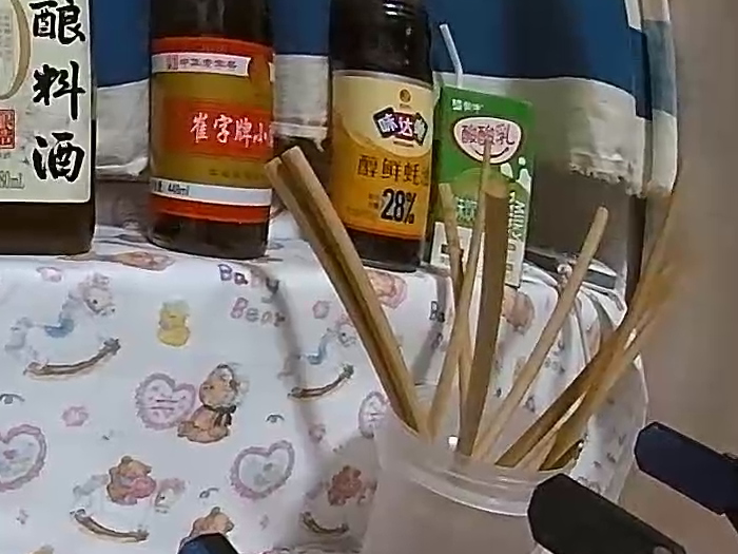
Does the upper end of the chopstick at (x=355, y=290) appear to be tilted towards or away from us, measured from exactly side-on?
Towards

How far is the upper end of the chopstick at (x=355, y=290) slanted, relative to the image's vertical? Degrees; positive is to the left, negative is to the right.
26

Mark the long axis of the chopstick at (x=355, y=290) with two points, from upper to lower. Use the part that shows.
(x=279, y=155) and (x=416, y=431)

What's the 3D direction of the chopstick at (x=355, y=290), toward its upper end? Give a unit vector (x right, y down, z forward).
(-0.45, -0.84, -0.29)

